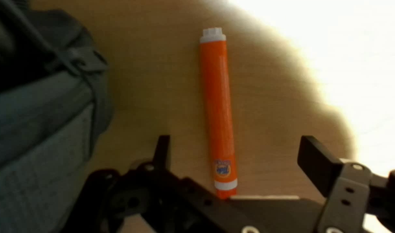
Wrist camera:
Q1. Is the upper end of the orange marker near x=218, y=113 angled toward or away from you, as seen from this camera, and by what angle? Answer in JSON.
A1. {"direction": "toward", "degrees": 16}

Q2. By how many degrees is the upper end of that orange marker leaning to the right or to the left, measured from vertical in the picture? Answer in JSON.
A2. {"direction": "left", "degrees": 6}

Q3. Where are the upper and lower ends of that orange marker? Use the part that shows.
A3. x=209, y=28 and x=227, y=198

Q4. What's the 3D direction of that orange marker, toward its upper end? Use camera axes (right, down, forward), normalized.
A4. x=-0.12, y=-0.96, z=-0.25

